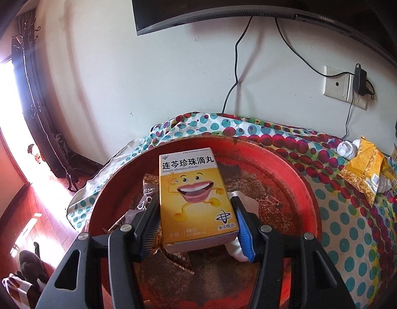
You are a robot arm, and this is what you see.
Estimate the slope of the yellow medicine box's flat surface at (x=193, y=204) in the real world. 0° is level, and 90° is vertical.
8°
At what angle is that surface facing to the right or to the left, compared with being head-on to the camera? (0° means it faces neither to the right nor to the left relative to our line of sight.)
5° left
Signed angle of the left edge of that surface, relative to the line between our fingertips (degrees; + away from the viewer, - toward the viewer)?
4
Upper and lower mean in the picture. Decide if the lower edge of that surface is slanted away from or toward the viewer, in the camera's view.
toward
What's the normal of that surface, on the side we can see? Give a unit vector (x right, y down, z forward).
x=-0.05, y=-0.72, z=-0.69
